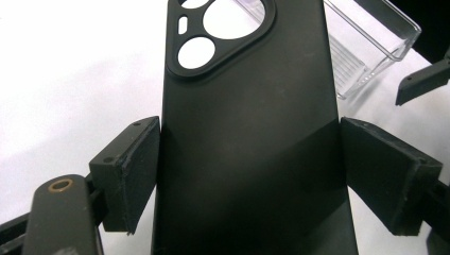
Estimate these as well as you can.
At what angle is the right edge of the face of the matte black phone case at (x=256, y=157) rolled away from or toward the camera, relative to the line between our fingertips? Toward by 7 degrees
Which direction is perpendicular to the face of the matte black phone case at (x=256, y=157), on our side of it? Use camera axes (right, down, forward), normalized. (-0.11, -0.25, -0.96)
